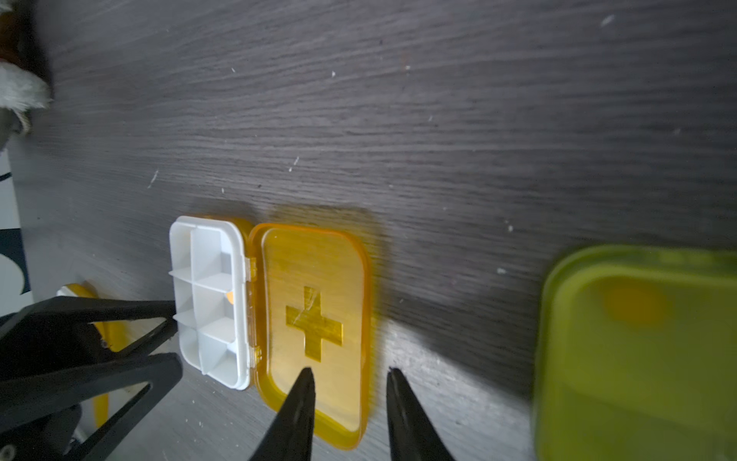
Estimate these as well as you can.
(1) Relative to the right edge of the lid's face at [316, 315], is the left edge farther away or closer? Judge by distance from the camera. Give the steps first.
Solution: Normal (right, down, forward): x=-0.43, y=0.15, z=-0.89
Result: farther away
